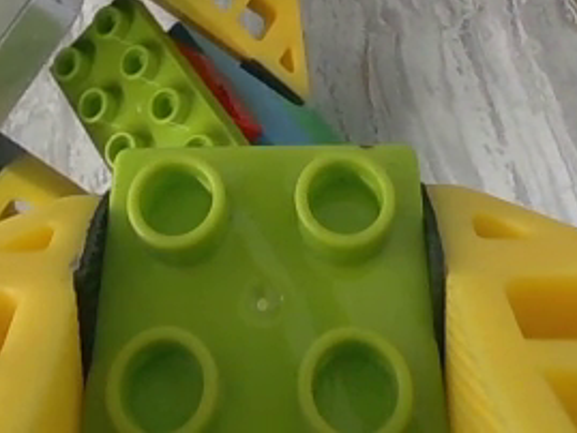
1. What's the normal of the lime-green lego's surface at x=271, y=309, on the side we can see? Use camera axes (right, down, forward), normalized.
[-0.04, -0.35, -0.94]
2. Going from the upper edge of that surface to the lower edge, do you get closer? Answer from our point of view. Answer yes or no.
yes
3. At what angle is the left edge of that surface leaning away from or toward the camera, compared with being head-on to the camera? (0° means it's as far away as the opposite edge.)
away from the camera by 4 degrees
